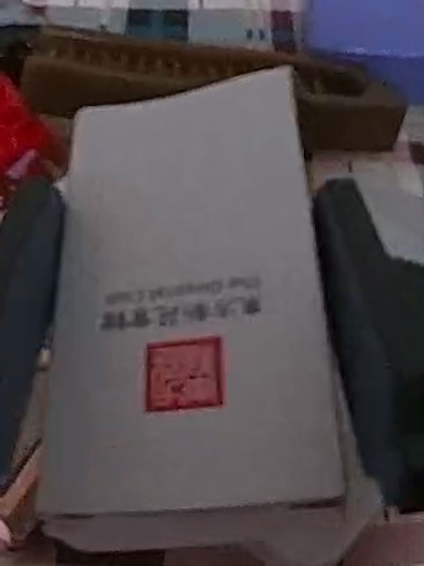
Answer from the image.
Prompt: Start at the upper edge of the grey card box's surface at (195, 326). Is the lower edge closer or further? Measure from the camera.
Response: closer

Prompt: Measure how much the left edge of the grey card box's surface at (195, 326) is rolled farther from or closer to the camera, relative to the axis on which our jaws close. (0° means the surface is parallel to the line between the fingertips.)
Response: 13 degrees farther

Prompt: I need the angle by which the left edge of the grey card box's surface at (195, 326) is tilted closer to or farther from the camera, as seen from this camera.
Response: 13 degrees farther

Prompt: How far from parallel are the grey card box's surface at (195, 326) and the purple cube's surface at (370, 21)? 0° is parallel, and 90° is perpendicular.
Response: 12 degrees

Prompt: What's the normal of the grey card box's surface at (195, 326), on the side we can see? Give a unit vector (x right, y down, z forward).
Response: x=-0.19, y=-0.50, z=-0.85

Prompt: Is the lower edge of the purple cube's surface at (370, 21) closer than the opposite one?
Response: yes

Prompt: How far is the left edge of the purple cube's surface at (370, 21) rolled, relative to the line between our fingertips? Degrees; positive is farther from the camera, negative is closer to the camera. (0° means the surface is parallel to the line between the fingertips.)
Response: 2

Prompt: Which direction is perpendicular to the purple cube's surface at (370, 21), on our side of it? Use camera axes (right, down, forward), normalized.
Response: x=0.01, y=-0.54, z=-0.84

